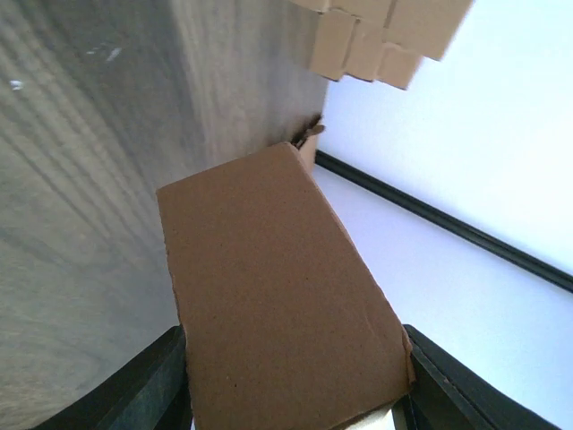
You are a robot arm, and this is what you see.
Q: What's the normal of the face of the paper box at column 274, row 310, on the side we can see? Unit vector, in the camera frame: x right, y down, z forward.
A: [-0.11, -0.60, -0.79]
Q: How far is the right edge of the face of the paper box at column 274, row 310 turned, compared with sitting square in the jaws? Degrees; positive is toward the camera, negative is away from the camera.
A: 5
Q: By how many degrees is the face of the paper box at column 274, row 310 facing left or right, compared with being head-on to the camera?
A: left by 9 degrees
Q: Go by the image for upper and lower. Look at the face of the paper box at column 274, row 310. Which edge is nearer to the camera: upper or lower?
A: the lower edge
